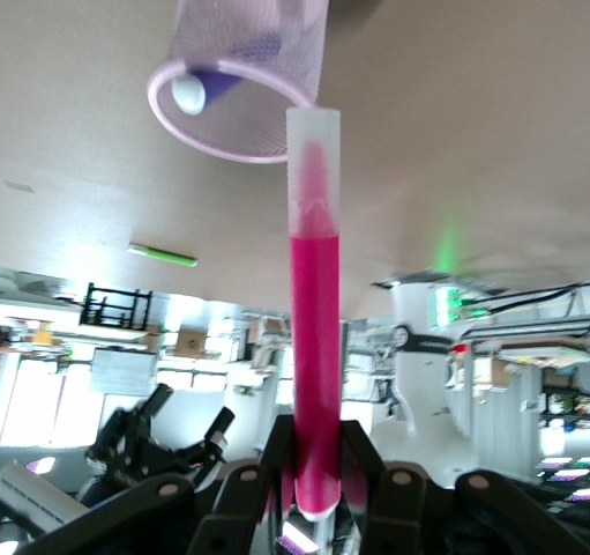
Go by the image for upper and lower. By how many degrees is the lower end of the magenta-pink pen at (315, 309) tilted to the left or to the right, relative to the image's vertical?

Right by 1 degree.

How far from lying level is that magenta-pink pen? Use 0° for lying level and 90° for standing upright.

67 degrees.

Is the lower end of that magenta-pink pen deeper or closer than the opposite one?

Deeper.

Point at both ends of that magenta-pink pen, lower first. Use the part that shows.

(318, 520) and (313, 108)

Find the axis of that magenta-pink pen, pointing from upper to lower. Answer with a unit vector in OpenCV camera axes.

(0.02, 0.99, 0.14)

